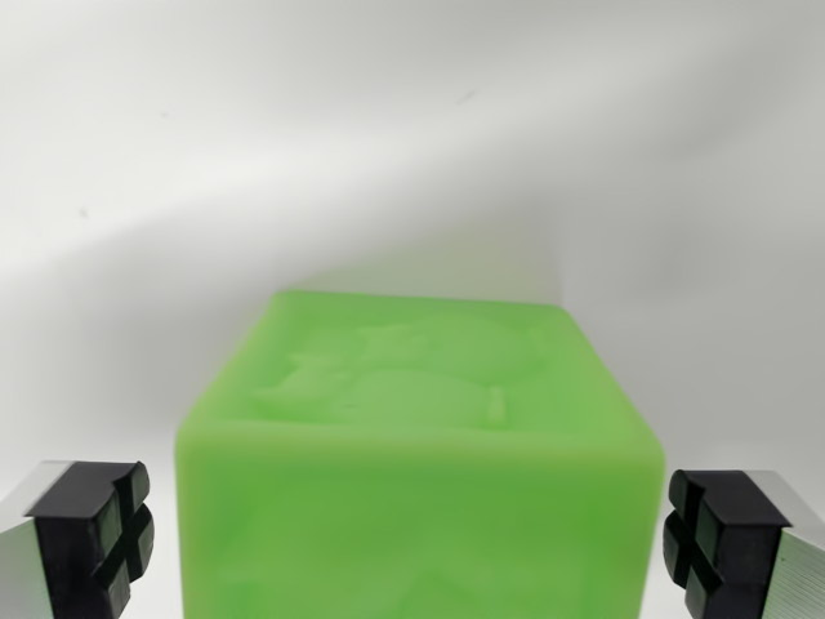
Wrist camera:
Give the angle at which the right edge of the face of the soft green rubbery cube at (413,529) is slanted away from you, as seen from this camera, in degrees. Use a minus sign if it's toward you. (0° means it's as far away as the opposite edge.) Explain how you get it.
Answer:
Normal (right, down, forward): [0.00, 0.26, -0.97]
Result: 0
